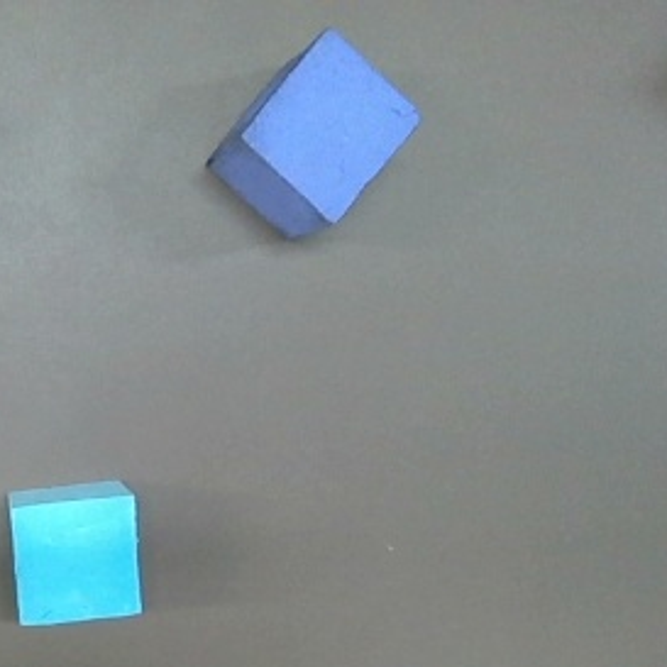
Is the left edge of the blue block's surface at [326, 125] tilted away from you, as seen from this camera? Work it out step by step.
Normal (right, down, forward): x=0.34, y=-0.03, z=-0.94
Result: No
